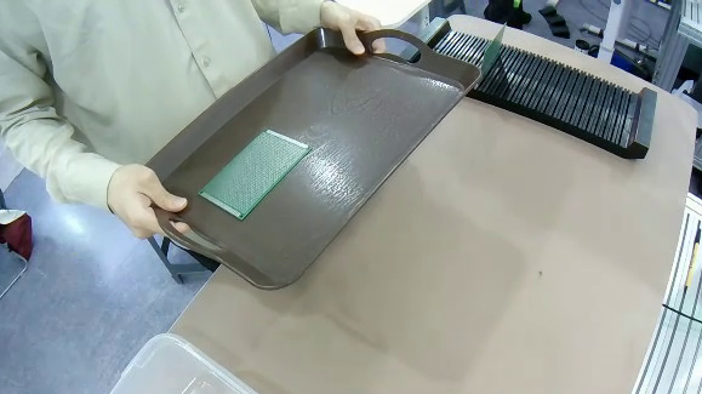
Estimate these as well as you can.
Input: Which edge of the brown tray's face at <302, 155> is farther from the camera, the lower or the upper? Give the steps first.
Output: Normal (right, down, forward): [-0.18, -0.60, -0.78]
Result: Upper
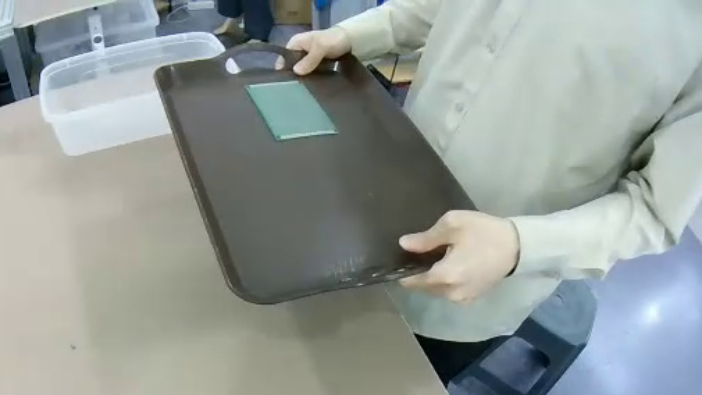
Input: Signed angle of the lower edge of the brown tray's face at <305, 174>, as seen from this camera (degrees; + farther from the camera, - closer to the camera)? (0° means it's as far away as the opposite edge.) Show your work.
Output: Normal (right, down, forward): [0.22, -0.69, -0.69]
Result: -47
